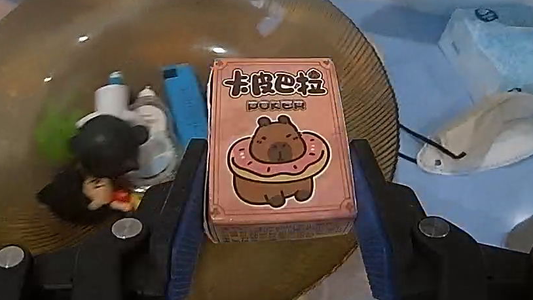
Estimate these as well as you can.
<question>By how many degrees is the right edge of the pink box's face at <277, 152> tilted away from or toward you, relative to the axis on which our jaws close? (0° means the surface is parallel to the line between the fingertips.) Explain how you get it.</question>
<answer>Normal (right, down, forward): x=0.00, y=-0.46, z=-0.89
Line between the fingertips: x=1.00, y=0.00, z=-0.01
Result: 1 degree away.</answer>
